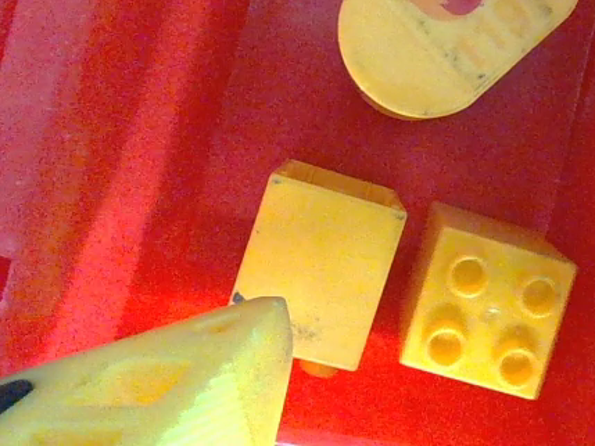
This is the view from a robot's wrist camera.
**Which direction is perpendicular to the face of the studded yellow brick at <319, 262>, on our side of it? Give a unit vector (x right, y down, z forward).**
x=-0.09, y=0.21, z=-0.97

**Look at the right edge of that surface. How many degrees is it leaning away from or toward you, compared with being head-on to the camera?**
3° toward

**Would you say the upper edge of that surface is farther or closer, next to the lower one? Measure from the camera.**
closer

